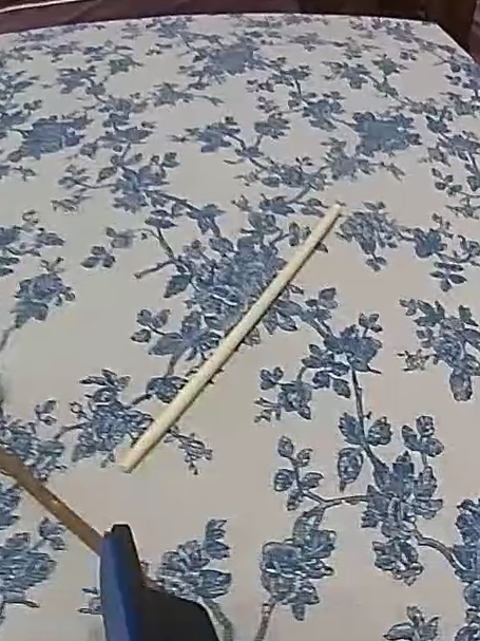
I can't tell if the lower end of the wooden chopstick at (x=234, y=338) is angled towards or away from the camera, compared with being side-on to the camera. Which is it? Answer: Towards.
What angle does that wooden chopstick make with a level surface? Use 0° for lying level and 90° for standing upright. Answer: 0°.
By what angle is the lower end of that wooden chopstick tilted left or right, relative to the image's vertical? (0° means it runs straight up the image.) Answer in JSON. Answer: {"direction": "left", "degrees": 40}
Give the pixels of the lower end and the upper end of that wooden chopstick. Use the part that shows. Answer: (x=122, y=469) and (x=341, y=203)
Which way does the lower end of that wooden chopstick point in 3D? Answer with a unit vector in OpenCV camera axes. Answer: x=-0.50, y=0.58, z=-0.64
